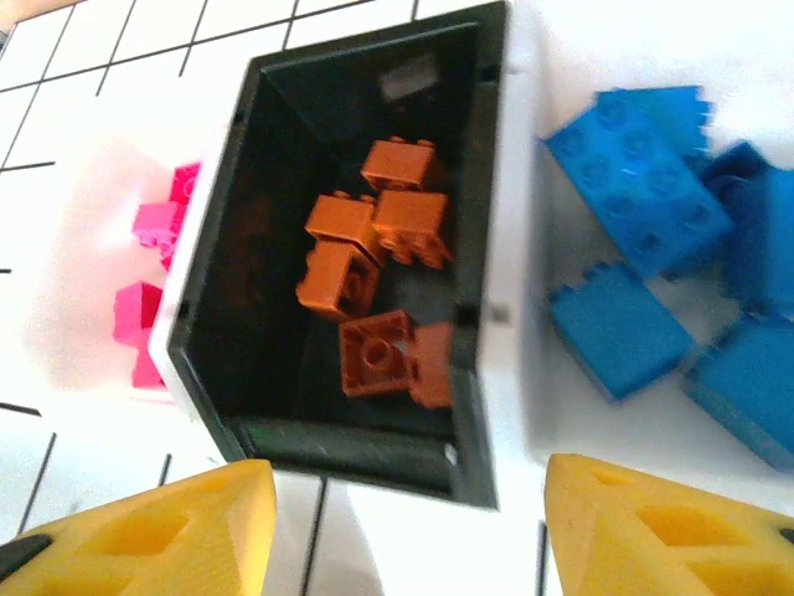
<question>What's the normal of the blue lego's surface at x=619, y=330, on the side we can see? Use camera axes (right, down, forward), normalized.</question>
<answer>(-0.37, -0.29, -0.88)</answer>
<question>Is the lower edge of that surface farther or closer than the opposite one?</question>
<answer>closer</answer>
